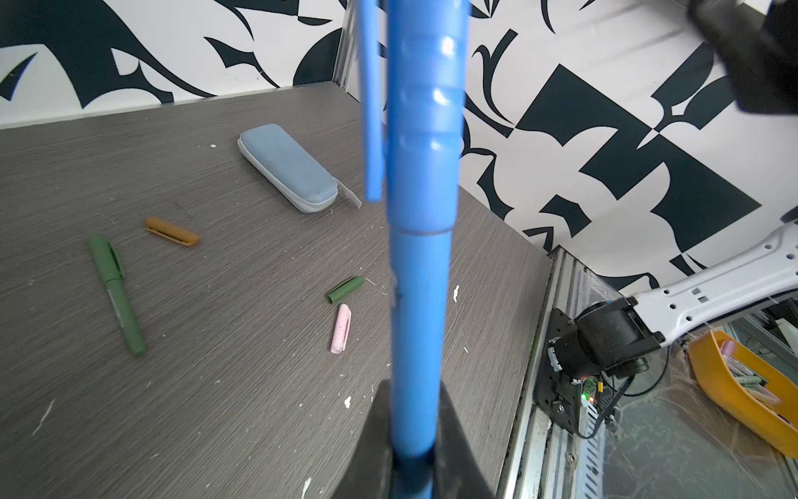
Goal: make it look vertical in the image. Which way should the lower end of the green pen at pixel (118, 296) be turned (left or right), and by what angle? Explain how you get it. Ends: lower (139, 356); upper (97, 234)
Result: Turn it 19° left
